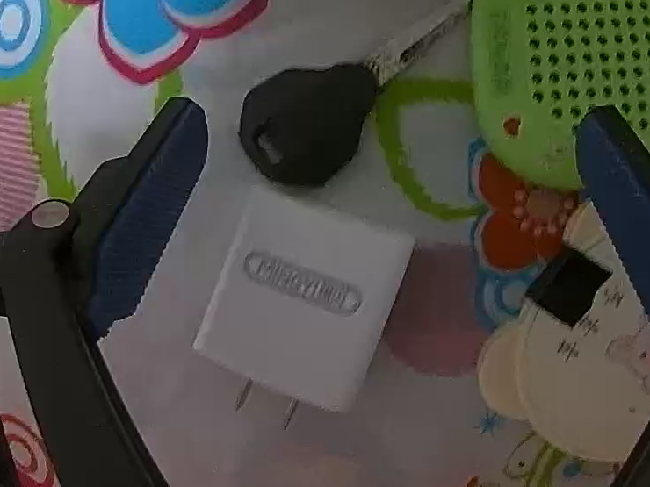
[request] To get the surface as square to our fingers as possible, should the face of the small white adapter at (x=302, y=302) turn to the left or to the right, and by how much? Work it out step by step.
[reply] Normal (right, down, forward): [-0.18, 0.08, -0.98]
Fingers: [0.09, -0.71, 0.70]
Result: turn it right by 6°
